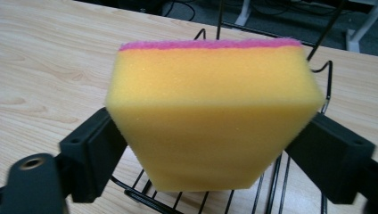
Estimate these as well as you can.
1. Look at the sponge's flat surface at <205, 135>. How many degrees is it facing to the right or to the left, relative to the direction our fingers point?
Right by 1 degree.
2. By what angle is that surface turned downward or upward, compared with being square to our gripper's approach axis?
Down by 35 degrees.
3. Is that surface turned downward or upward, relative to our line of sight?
Down.
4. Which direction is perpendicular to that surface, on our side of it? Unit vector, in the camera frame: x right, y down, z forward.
(0.02, 0.80, -0.60)
